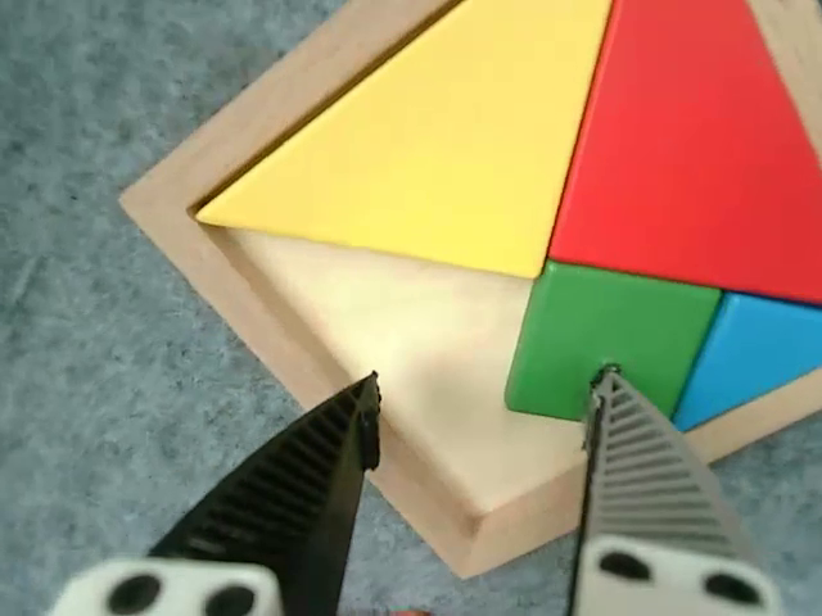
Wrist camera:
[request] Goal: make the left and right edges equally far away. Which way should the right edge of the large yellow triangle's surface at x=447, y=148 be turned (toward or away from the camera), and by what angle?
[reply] 0°
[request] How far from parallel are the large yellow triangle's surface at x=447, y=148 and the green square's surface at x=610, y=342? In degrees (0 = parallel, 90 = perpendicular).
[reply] 3°
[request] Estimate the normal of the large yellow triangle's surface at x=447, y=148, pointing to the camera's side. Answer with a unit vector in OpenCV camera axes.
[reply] x=-0.05, y=0.36, z=-0.93
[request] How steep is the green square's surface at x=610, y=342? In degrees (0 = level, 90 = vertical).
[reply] 1°
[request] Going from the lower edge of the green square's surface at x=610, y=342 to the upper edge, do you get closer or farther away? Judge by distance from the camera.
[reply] closer
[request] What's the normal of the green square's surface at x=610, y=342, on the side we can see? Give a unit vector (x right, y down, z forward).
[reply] x=-0.04, y=0.41, z=-0.91
